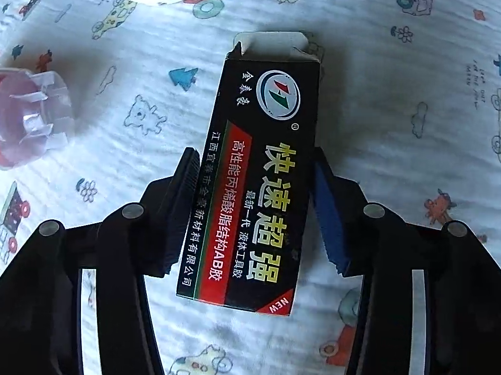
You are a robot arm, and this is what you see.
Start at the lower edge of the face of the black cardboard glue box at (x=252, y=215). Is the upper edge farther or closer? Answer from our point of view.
Farther
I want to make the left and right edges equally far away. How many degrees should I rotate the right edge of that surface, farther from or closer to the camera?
Turn it farther from the camera by 3°
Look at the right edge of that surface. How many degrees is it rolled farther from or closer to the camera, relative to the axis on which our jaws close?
Closer by 4°
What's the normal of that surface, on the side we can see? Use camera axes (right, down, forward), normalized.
(-0.06, -0.25, -0.97)
